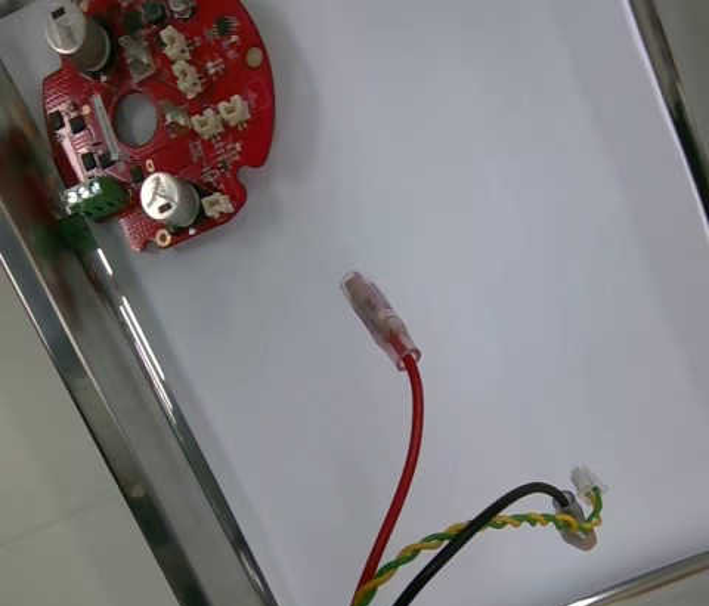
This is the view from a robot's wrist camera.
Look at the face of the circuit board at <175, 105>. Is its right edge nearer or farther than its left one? nearer
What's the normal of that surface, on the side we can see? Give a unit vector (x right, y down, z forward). (-0.20, -0.04, -0.98)
